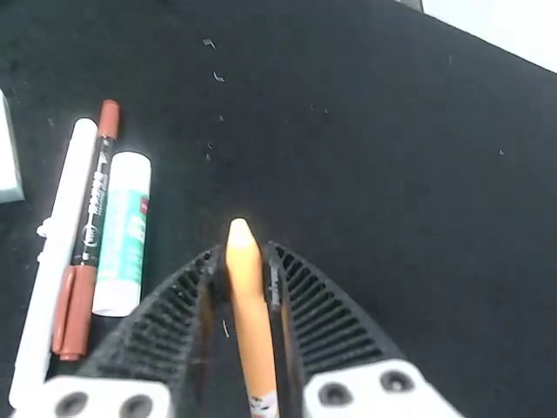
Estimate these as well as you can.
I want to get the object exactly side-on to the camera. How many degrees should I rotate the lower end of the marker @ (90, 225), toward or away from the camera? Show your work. Ends: lower (66, 360); upper (113, 100)
Axis, upper to lower (right, down, forward): [0.06, 0.88, -0.46]
Result: turn it away from the camera by 27 degrees
